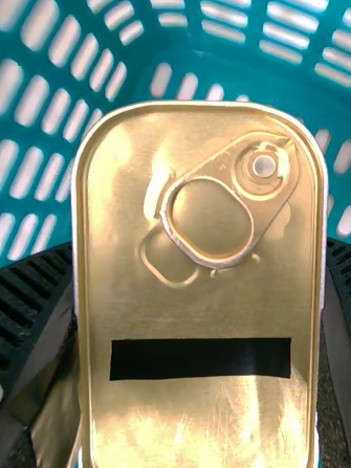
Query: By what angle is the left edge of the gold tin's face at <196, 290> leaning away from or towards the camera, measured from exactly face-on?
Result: 2 degrees away
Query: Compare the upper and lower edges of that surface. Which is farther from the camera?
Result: lower
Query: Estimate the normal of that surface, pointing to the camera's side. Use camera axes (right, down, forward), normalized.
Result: (-0.08, 0.10, -0.99)
